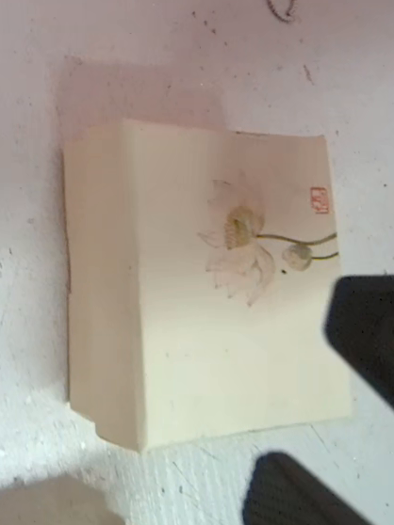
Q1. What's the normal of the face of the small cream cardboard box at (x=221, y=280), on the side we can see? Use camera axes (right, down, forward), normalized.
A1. (0.67, -0.01, -0.74)

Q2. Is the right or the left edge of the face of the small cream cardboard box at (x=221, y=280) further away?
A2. Right.

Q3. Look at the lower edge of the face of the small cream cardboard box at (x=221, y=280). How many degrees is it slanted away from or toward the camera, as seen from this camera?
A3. Away by 1°.

